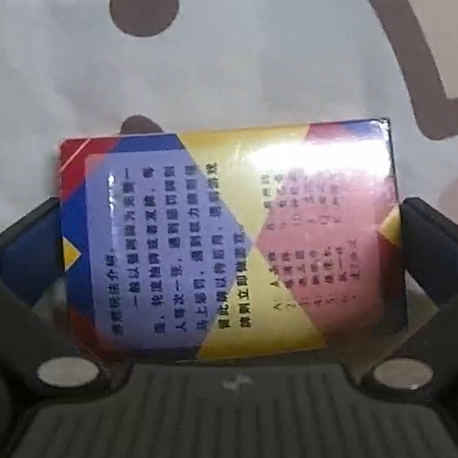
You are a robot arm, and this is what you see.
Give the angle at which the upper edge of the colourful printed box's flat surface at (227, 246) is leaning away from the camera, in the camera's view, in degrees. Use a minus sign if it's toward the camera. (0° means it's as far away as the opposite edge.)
-2
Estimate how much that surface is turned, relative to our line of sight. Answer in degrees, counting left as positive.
-2
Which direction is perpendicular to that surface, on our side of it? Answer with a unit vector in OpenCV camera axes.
x=0.04, y=0.00, z=-1.00
